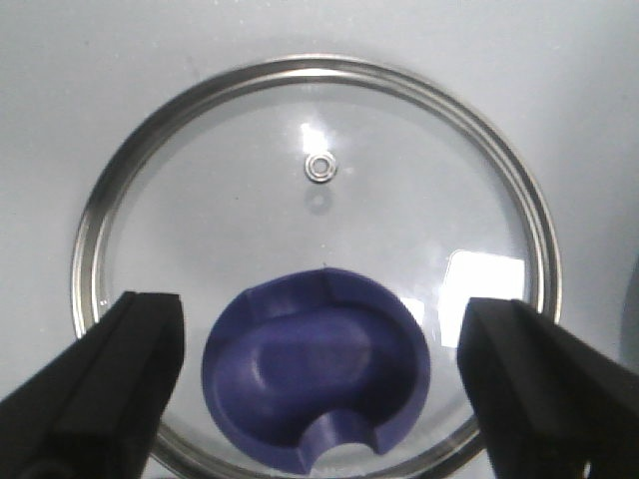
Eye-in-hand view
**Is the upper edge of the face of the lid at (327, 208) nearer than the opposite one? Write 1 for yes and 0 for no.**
1

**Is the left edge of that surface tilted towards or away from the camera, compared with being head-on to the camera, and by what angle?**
1° towards

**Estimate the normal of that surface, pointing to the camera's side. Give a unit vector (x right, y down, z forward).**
x=0.00, y=0.27, z=-0.96

